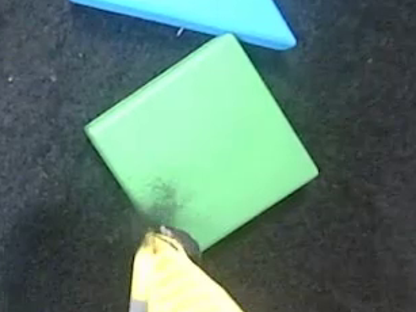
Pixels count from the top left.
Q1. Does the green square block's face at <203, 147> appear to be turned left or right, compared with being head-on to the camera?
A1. Right.

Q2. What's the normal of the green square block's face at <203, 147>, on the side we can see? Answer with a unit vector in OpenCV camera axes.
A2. (0.28, 0.09, -0.95)

